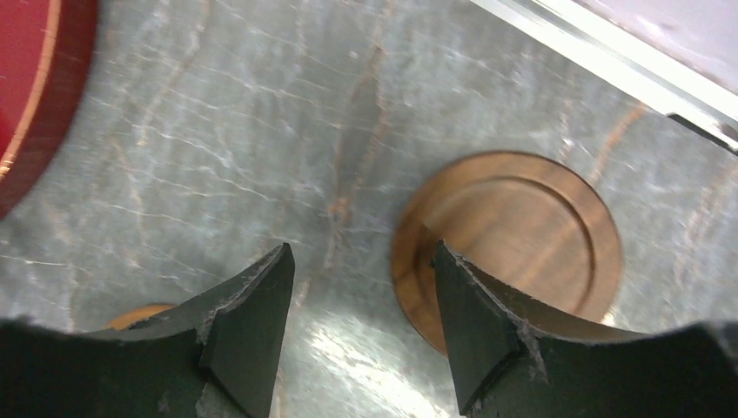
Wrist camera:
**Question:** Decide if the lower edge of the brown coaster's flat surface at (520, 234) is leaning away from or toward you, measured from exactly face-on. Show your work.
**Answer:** Normal (right, down, forward): x=-0.15, y=0.08, z=-0.99
Result: away from me

